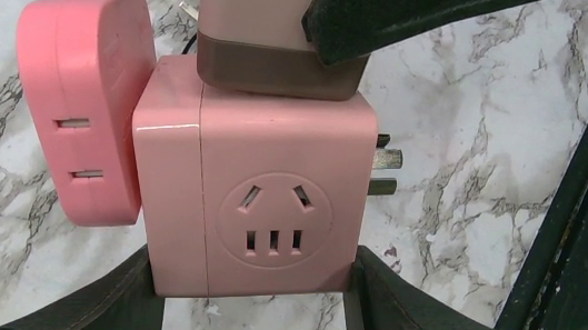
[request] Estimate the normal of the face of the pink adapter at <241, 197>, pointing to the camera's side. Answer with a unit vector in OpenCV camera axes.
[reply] (0.13, 0.42, -0.90)
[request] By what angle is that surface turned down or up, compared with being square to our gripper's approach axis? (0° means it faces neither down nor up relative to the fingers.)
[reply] 20 degrees up
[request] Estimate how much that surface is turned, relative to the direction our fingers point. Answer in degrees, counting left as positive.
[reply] -6
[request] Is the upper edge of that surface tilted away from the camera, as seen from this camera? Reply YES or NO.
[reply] NO
